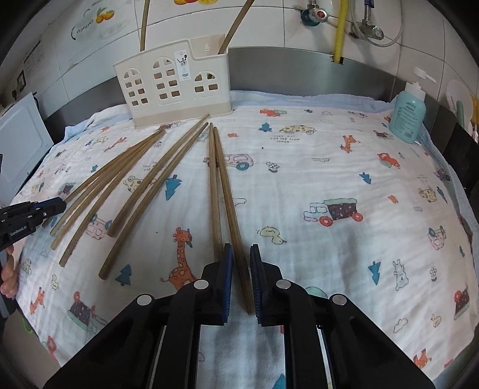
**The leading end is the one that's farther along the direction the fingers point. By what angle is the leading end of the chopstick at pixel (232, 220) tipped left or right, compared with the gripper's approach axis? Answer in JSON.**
{"direction": "left", "degrees": 13}

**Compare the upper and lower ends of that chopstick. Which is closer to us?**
lower

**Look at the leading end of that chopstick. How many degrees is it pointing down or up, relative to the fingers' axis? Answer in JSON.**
{"direction": "up", "degrees": 35}

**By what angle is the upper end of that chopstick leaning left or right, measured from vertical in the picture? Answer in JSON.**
{"direction": "left", "degrees": 11}

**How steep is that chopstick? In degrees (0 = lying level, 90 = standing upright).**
0 degrees

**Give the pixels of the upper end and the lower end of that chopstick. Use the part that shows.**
(215, 126) and (252, 313)

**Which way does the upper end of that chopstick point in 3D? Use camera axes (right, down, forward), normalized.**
(-0.18, -0.72, 0.67)

